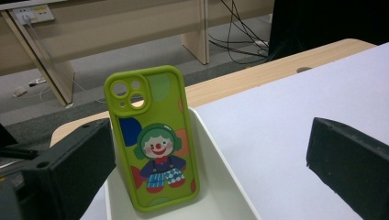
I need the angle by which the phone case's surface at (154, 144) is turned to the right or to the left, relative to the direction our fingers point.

right by 13 degrees

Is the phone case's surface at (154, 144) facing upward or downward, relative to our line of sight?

down

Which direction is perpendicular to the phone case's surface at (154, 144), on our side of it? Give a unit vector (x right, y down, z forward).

x=0.23, y=0.20, z=-0.95

